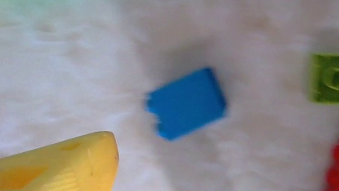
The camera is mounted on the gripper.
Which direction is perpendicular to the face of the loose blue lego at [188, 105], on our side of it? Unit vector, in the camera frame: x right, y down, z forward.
[-0.25, 0.10, -0.96]
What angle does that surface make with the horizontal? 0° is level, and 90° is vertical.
2°.
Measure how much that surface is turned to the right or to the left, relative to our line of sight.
11° left.
